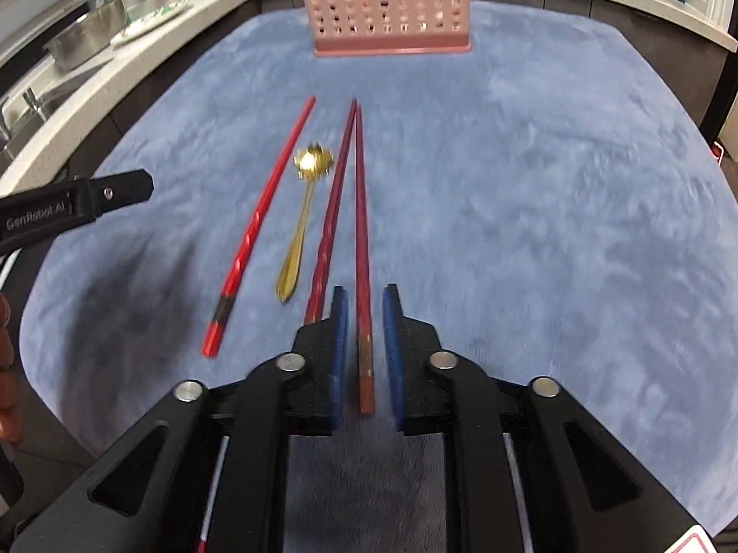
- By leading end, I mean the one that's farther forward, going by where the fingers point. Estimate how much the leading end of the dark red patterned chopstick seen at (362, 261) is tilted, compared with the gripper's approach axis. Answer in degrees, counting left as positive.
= 2
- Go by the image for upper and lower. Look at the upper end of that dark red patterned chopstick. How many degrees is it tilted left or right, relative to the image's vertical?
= Left by 2°
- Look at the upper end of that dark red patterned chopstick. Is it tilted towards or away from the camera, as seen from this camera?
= Away
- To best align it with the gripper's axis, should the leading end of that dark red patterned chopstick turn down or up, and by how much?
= Turn it down by 37°
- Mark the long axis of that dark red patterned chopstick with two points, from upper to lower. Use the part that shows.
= (358, 105) and (366, 416)
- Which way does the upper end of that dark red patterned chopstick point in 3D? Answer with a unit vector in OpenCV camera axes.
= x=-0.03, y=-0.88, z=0.47
